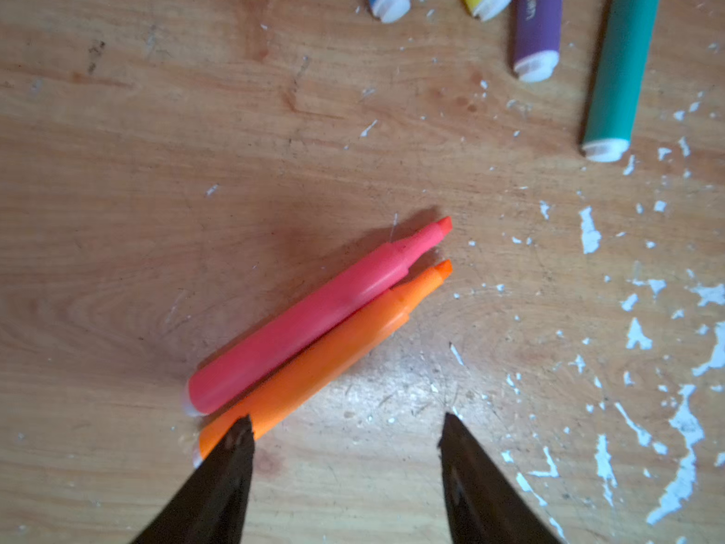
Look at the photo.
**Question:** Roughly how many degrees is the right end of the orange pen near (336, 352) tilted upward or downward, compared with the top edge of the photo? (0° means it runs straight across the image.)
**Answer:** 37° up

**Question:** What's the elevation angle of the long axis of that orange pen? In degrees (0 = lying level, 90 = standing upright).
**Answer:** 0°

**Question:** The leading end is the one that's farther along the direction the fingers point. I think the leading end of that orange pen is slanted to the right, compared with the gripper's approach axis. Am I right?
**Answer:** yes

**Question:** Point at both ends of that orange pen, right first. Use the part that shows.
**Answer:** (453, 264) and (200, 455)

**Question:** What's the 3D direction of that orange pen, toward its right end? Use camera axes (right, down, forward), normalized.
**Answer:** x=0.82, y=-0.57, z=0.07

